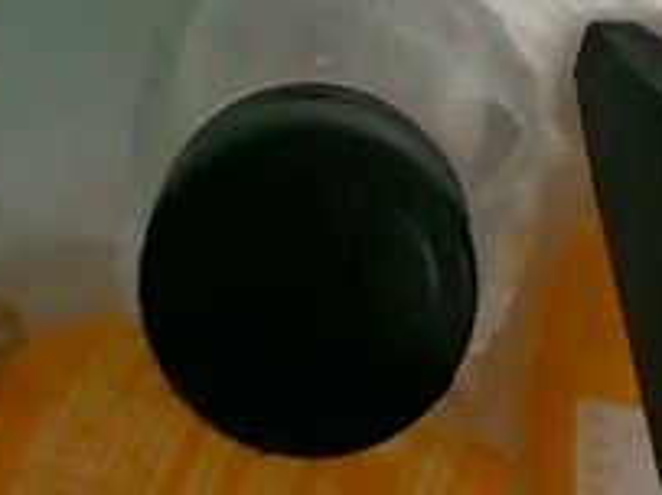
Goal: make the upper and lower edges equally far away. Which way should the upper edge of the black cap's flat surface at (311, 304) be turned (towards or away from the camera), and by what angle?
Turn it away from the camera by 15°
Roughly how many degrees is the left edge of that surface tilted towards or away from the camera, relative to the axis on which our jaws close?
Away by 2°
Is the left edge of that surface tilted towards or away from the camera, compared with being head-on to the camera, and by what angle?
0°
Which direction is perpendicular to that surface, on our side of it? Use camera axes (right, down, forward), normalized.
[0.01, 0.22, -0.98]
